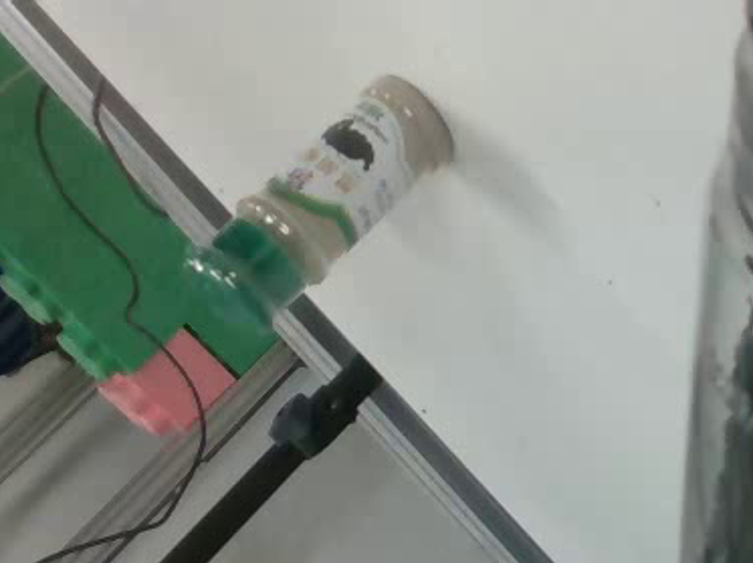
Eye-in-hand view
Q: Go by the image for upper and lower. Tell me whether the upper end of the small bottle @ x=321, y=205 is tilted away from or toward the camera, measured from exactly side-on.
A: Away from the camera
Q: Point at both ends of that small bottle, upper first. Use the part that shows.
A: x=424, y=97 and x=216, y=312
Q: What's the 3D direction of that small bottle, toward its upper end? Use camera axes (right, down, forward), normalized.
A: x=0.63, y=-0.70, z=0.35
